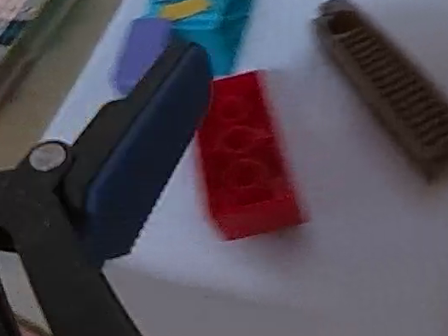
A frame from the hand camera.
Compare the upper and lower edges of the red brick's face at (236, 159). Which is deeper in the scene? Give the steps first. Normal (right, down, forward): (-0.26, -0.55, -0.79)
Result: Upper
